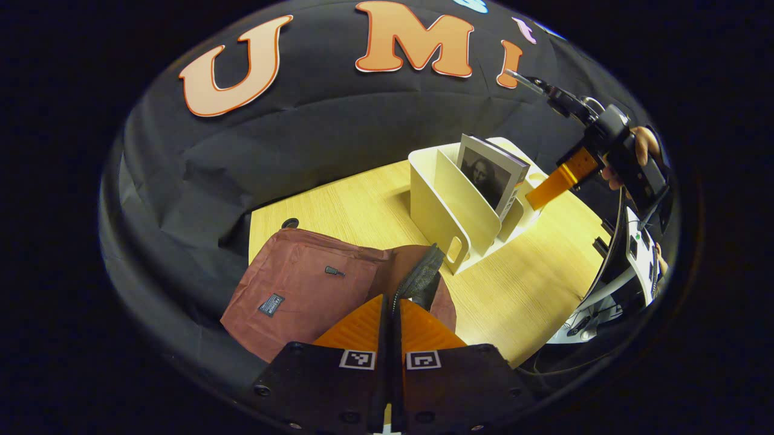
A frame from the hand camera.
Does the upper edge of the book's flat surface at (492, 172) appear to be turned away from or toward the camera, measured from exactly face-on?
Toward the camera
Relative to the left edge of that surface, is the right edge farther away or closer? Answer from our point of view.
Closer
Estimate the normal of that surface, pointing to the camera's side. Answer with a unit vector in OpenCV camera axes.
(-0.93, 0.26, -0.26)
